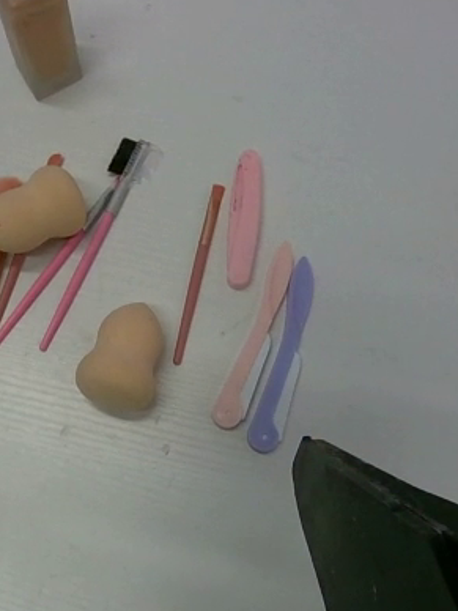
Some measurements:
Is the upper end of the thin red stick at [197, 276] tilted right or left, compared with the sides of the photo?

Right

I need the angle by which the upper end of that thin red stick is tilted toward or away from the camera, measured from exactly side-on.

Away from the camera by 21 degrees

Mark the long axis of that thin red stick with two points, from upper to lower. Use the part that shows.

[218, 184] and [175, 364]

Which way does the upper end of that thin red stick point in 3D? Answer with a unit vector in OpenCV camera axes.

(0.20, -0.92, 0.33)

